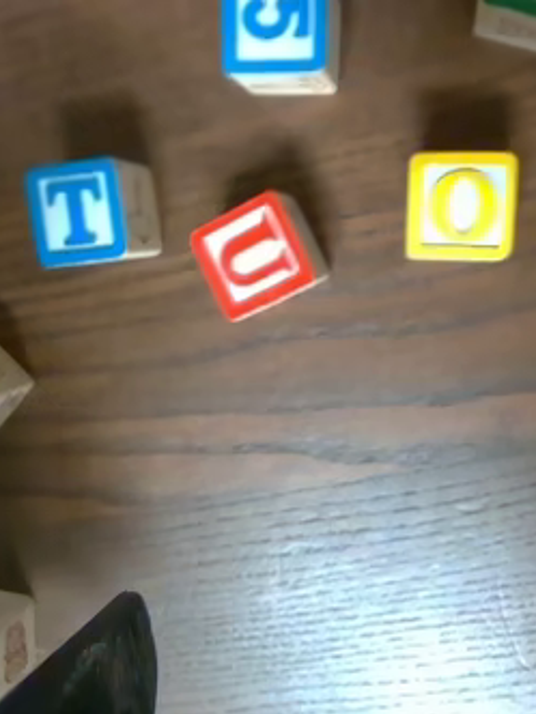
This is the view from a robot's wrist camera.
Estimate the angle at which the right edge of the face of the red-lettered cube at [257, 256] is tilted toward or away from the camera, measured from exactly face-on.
14° toward.

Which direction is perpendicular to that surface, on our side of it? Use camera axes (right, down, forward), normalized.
x=-0.22, y=0.16, z=-0.96

